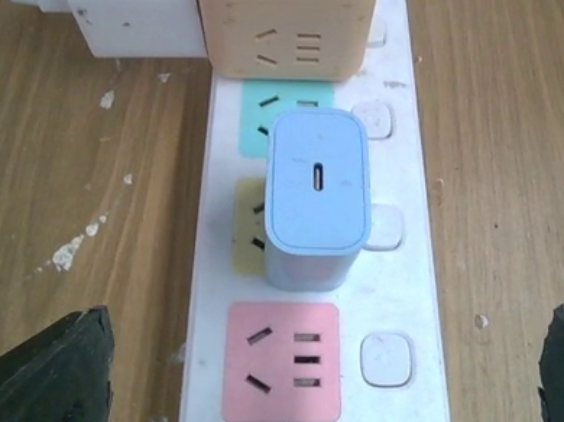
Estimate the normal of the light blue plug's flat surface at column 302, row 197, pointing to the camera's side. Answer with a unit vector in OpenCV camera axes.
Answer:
x=0.04, y=-0.36, z=-0.93
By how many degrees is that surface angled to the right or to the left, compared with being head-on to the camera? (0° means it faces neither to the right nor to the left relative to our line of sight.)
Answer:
To the right by 4°
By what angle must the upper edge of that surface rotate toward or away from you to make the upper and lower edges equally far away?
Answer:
Turn it toward me by 23°
